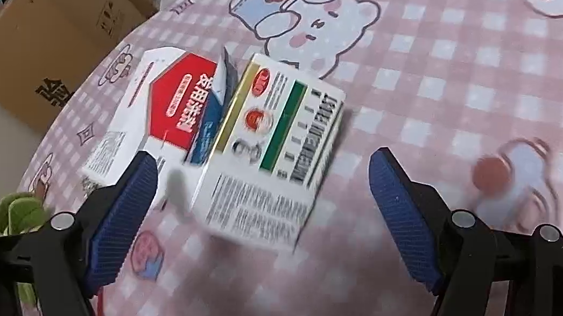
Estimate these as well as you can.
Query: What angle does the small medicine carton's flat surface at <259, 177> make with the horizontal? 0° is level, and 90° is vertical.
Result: 57 deg
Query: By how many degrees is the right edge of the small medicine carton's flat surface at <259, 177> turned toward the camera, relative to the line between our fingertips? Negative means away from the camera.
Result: -24
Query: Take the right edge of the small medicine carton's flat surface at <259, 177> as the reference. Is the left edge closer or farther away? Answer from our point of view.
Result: Closer
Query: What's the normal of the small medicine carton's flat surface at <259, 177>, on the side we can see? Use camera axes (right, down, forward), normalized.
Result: [0.46, -0.09, -0.89]
